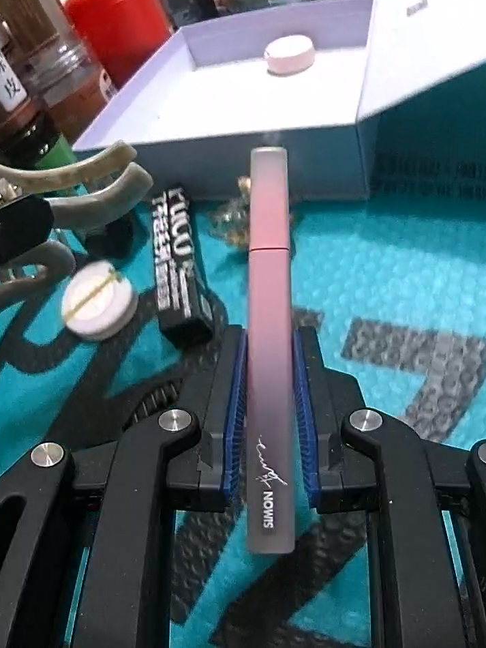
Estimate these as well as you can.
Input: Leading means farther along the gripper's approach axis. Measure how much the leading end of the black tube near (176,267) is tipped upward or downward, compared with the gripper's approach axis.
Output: 29 degrees up
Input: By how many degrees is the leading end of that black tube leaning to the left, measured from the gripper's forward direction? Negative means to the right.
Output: 17
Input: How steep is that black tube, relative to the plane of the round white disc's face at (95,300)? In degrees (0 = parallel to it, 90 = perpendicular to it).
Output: 4 degrees
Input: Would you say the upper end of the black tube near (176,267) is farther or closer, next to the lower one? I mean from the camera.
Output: farther
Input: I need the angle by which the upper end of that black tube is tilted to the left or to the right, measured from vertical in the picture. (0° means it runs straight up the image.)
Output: 8 degrees left
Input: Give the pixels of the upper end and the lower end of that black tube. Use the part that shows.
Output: (166,189) and (188,345)
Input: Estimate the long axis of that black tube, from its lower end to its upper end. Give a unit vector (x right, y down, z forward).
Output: (-0.21, -0.81, 0.54)
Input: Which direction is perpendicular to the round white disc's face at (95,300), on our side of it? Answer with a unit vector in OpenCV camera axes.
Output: (-0.26, -0.43, -0.86)
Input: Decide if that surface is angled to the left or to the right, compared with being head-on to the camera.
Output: left
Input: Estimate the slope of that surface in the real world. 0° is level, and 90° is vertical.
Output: 5 degrees
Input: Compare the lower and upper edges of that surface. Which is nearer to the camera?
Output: lower
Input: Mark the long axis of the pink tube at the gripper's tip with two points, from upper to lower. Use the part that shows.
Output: (268,147) and (270,555)
